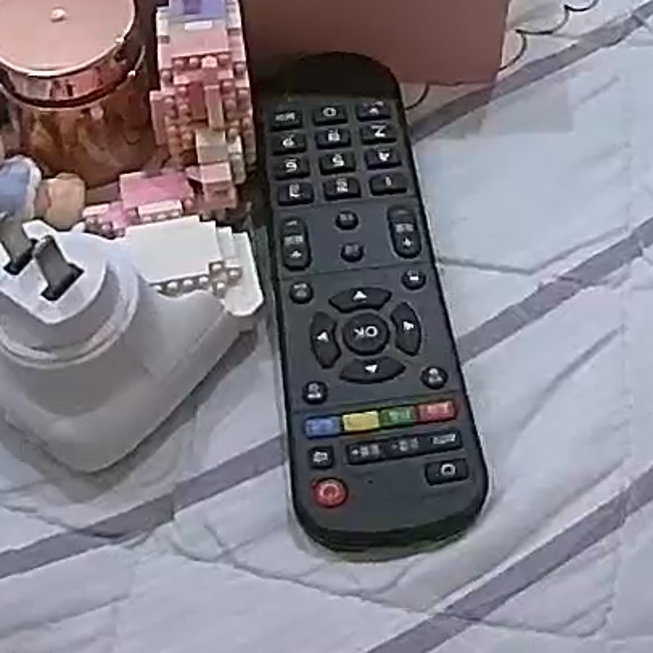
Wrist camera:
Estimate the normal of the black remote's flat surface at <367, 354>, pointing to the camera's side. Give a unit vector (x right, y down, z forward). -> x=-0.02, y=-0.46, z=-0.89
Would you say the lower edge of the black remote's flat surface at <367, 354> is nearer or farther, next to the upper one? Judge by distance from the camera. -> Nearer
